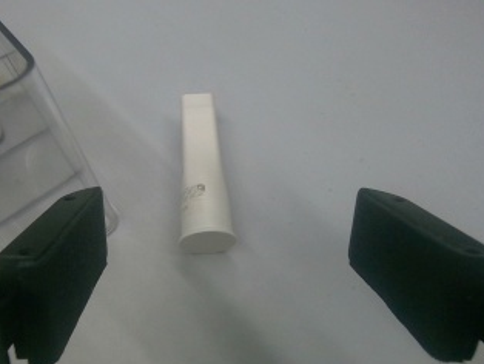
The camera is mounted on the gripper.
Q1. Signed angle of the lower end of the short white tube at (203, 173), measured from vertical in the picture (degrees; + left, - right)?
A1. -5

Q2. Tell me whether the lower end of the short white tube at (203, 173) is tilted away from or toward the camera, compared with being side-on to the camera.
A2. Toward the camera.

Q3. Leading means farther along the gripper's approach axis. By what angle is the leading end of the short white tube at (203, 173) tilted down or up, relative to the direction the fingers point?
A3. Up by 39 degrees.

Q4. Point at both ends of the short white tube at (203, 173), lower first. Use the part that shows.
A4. (209, 253) and (197, 93)

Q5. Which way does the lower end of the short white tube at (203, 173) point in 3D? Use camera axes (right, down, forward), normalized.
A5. [0.13, 0.83, -0.54]

